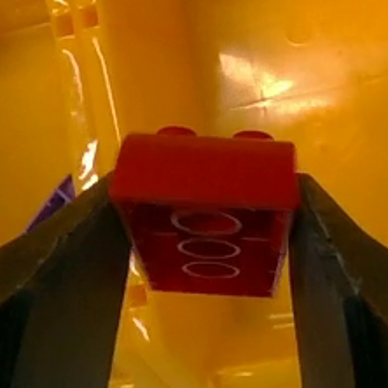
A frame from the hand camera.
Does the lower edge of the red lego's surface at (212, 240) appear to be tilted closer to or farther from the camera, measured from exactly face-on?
Farther.
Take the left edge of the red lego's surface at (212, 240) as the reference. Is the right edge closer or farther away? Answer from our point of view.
Closer.
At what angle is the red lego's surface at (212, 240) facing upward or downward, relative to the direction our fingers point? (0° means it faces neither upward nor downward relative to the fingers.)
7 degrees down.
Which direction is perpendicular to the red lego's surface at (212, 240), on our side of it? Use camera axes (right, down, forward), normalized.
[-0.09, 0.90, -0.42]
